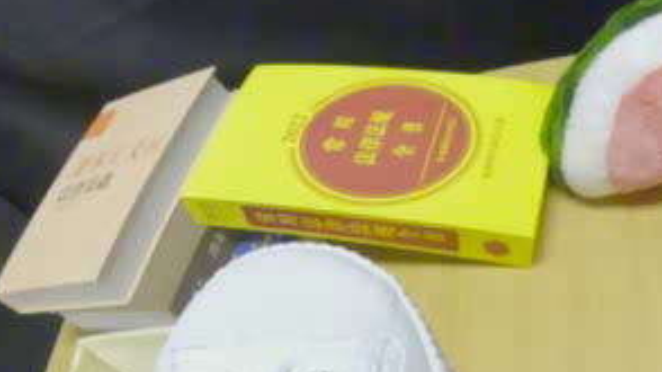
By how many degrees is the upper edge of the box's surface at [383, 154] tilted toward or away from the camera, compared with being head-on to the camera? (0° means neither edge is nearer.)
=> 42 degrees away.
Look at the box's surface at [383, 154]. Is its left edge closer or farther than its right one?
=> Farther.
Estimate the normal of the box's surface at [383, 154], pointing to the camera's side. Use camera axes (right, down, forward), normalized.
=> [-0.17, -0.63, -0.76]
